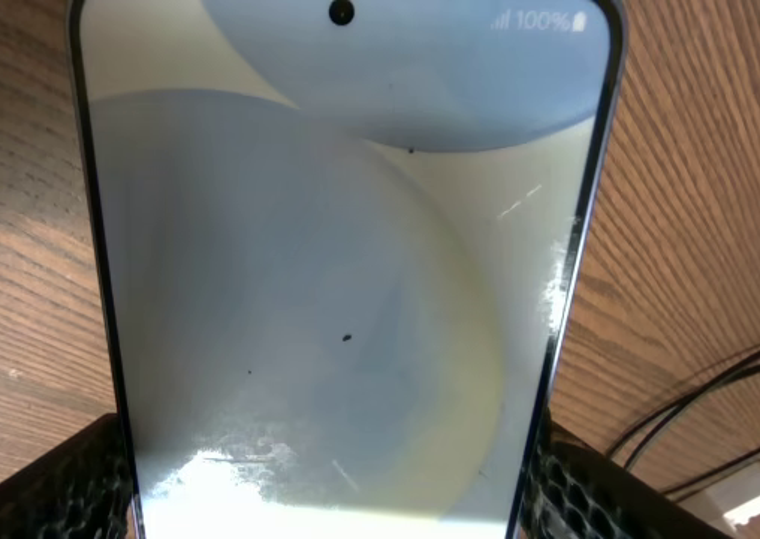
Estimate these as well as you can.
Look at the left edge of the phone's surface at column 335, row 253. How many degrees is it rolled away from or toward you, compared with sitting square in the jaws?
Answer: 0°
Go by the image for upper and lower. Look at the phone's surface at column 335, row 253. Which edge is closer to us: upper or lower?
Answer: upper
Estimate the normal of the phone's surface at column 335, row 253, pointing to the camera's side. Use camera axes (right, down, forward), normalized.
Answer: x=0.08, y=0.36, z=-0.93
